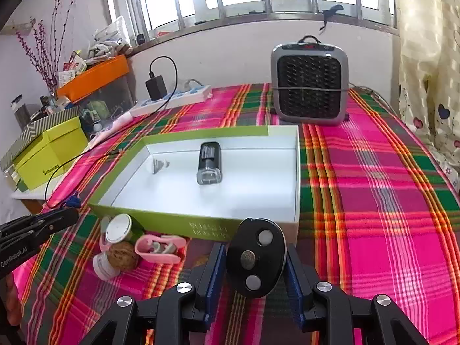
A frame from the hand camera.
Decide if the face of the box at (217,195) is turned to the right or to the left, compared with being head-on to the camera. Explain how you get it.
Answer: Normal (right, down, forward): (-0.20, -0.75, -0.63)
Result: To the left
